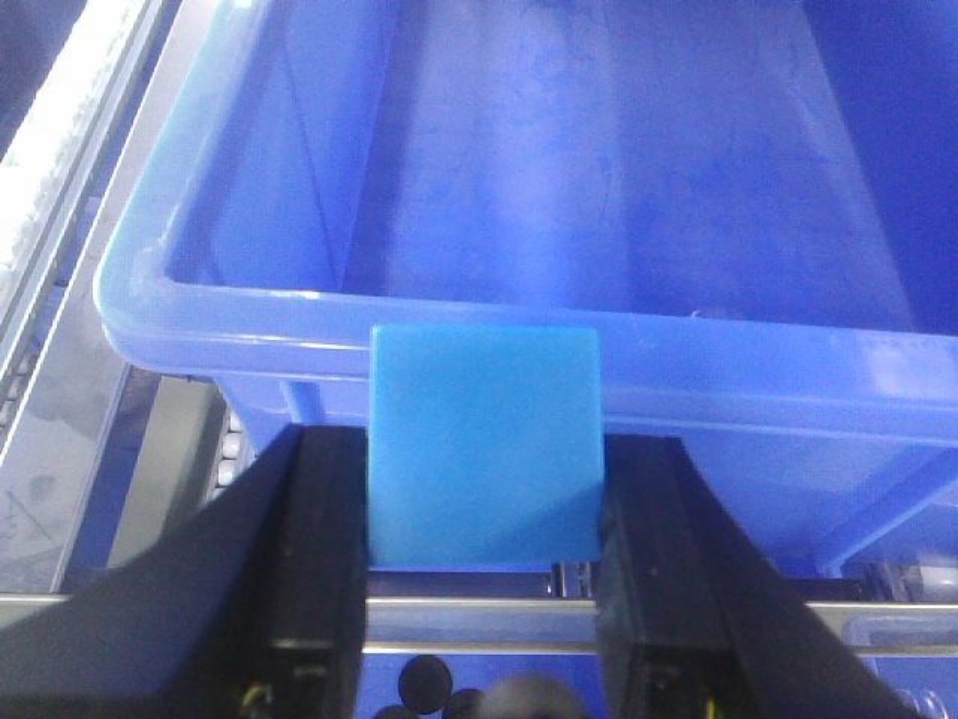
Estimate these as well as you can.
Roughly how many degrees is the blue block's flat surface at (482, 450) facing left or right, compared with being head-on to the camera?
6° right

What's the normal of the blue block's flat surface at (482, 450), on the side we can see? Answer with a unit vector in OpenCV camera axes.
(0.09, 0.04, -0.99)

